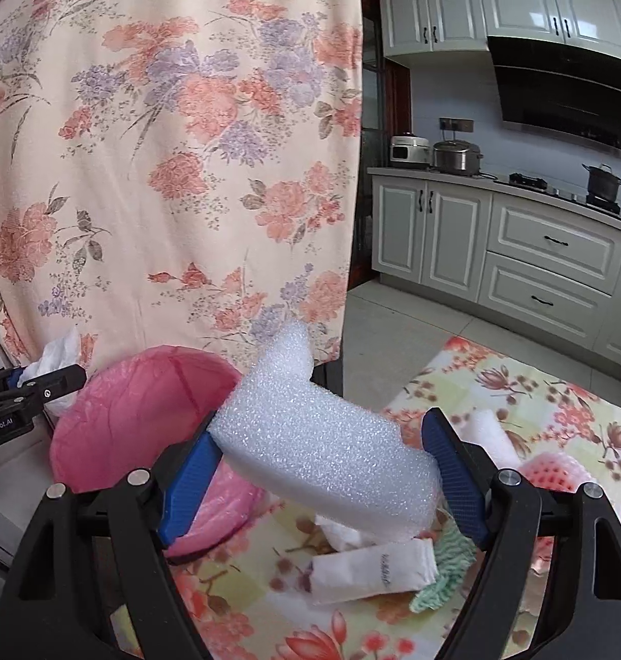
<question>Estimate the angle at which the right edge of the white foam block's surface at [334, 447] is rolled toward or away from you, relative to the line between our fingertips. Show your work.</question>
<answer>Normal (right, down, forward): (0.06, -0.70, -0.71)
Line between the fingertips: (1.00, 0.00, -0.04)
Result: away by 5 deg</answer>
